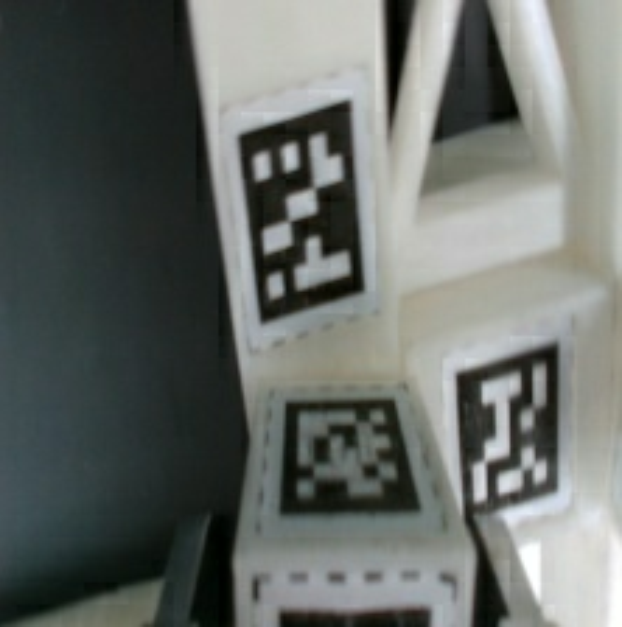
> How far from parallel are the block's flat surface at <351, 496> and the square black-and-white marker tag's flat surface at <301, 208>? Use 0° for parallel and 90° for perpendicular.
88 degrees.
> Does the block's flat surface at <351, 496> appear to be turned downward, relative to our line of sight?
No.
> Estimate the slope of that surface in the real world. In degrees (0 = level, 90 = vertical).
87 degrees.
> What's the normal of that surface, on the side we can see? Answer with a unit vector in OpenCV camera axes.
x=-0.01, y=-0.91, z=-0.40
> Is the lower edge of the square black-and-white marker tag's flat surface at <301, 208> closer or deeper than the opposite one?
Deeper.
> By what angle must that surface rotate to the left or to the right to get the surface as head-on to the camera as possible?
Turn it 1 degree left.
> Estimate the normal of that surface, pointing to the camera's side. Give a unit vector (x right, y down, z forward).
x=0.03, y=0.37, z=-0.93
